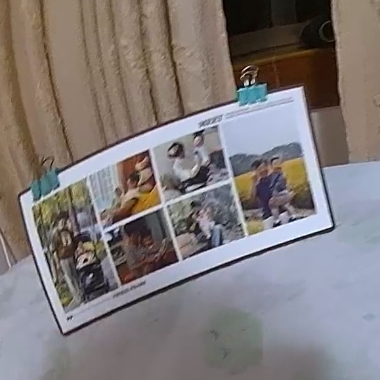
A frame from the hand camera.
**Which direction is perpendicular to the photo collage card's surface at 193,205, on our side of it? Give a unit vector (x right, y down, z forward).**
[-0.10, -0.01, -1.00]

